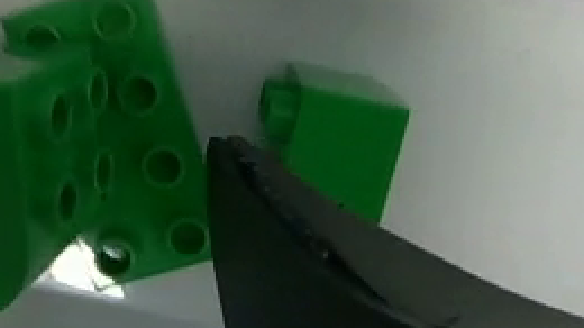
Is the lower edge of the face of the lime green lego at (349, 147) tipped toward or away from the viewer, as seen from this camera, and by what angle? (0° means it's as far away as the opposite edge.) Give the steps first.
Normal (right, down, forward): (0.10, 0.19, -0.98)
Result: 10° away.
